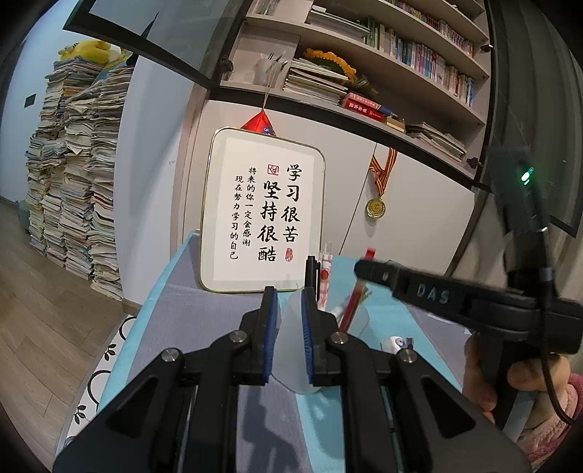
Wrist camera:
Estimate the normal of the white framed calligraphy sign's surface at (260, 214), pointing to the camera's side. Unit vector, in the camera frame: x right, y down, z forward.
x=0.45, y=0.02, z=-0.89
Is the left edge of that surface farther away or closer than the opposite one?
closer
